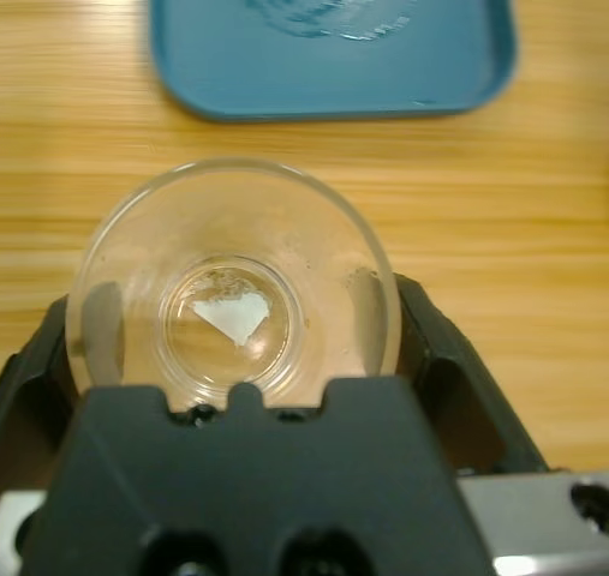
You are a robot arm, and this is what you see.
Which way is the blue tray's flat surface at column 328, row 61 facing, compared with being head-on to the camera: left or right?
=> Right.
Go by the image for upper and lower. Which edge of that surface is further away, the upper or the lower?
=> The upper edge.
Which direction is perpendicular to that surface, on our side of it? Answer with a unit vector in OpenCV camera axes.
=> x=0.25, y=-0.11, z=-0.96
